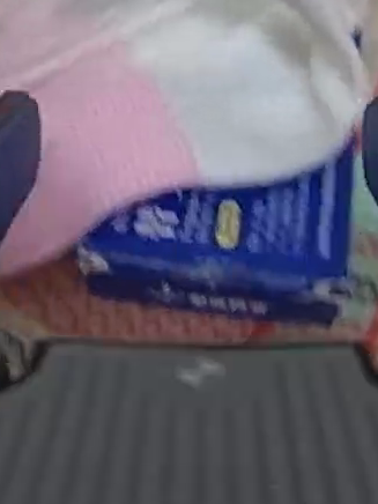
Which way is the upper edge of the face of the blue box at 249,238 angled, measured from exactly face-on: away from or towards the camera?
away from the camera
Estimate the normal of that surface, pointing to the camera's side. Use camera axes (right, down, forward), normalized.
[-0.03, -0.48, -0.88]
